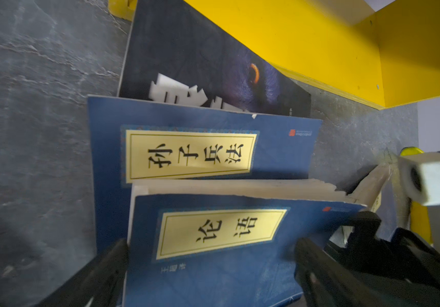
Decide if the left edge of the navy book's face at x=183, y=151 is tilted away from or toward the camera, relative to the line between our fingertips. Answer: Toward the camera
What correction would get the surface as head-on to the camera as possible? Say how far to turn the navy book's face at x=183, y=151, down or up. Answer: Turn it 18 degrees up
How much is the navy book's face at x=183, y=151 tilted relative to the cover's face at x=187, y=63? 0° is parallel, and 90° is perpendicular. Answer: 14 degrees
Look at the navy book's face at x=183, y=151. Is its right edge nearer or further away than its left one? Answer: Further away
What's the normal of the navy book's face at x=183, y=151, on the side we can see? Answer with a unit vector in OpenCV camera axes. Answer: x=0.52, y=0.30, z=-0.80
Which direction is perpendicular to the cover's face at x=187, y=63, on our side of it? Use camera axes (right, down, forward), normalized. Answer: x=0.62, y=0.08, z=-0.78
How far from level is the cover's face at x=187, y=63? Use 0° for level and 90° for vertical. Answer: 10 degrees
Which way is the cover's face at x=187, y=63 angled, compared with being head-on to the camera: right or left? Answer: Right
